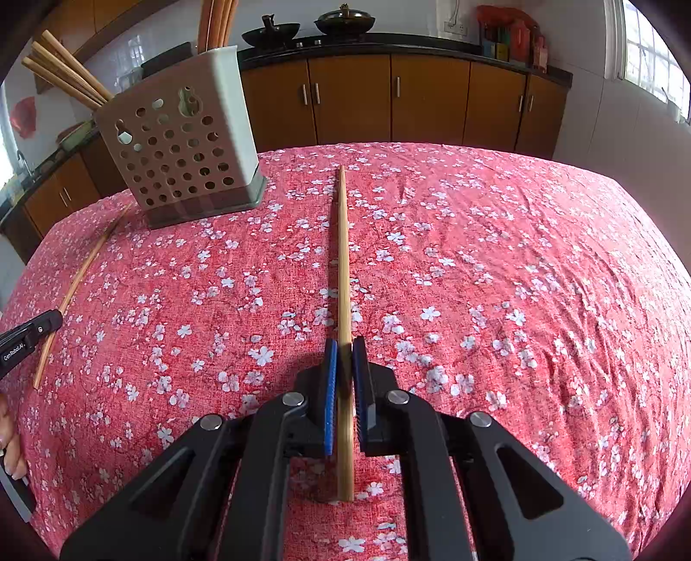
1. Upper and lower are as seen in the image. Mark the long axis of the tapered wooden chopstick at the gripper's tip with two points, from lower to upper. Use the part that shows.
(346, 501) and (342, 165)
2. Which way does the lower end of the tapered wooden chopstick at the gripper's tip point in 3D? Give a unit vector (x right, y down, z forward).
(0.01, 0.76, -0.65)
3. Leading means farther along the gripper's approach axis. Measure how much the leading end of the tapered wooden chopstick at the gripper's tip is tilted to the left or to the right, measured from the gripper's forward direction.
To the left by 1 degree.
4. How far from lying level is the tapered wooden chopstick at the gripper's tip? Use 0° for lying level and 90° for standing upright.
0 degrees.
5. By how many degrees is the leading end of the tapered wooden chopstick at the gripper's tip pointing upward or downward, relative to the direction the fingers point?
Upward by 35 degrees.
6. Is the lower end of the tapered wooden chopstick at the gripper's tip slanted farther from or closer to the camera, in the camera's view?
Closer to the camera.
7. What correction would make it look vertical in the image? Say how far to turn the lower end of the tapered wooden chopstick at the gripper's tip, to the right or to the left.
Turn it to the left by 1 degree.
